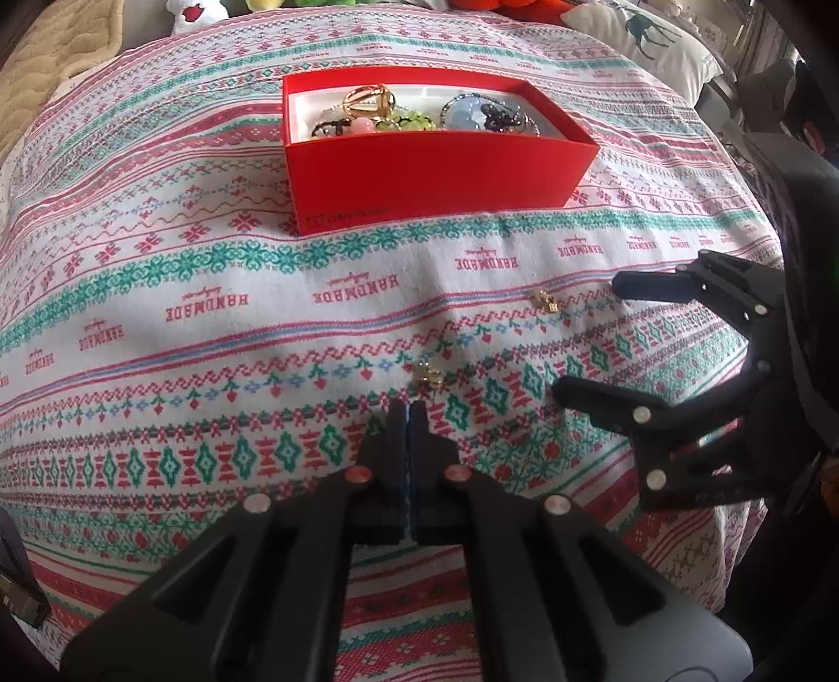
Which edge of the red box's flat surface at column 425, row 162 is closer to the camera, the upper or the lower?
the upper edge

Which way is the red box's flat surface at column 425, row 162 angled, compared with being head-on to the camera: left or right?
right

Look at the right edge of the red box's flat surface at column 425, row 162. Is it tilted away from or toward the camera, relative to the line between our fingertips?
away from the camera

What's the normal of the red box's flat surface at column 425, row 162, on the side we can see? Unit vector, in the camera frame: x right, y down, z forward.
[0.30, 0.89, -0.34]

